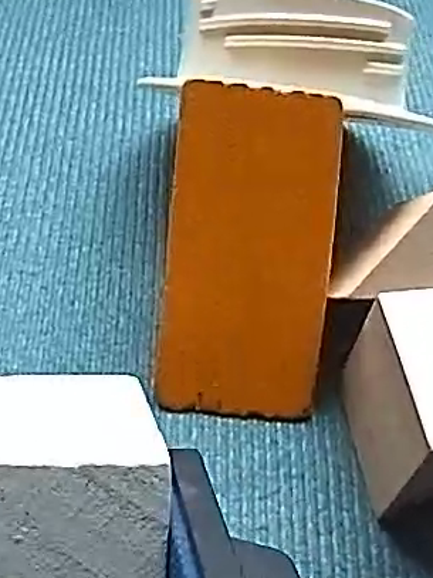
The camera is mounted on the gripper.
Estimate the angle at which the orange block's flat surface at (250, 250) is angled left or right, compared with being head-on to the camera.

4° right.

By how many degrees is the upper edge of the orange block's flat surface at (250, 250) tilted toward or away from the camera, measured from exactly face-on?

4° toward.

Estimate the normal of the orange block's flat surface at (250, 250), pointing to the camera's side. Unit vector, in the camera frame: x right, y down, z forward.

(0.02, 0.11, -0.99)

